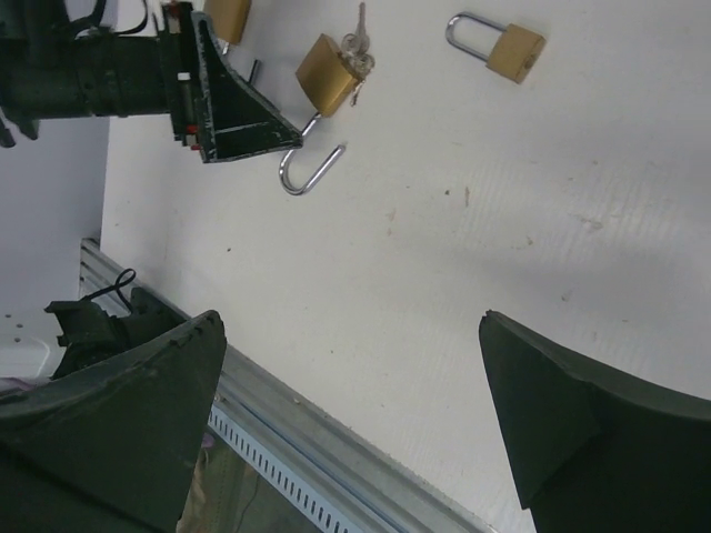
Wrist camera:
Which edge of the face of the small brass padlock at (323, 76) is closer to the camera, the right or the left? the right edge
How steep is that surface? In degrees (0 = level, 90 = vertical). 1 deg
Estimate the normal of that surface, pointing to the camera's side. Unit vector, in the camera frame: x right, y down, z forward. x=-0.62, y=0.07, z=-0.78
